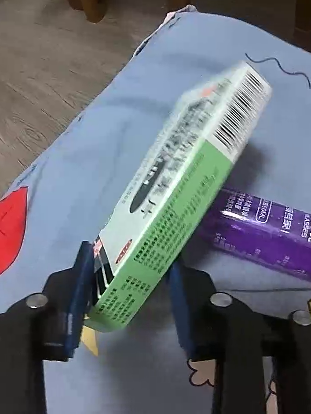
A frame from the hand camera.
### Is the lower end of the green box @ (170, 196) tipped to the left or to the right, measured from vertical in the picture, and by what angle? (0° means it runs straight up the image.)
left by 30°

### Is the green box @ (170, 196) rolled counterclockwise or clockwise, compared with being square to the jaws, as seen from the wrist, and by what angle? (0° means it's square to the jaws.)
CW by 31°

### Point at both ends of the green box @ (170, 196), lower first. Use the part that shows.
(90, 327) and (242, 60)

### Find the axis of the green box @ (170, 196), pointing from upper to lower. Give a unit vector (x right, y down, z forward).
[-0.50, 0.87, -0.02]

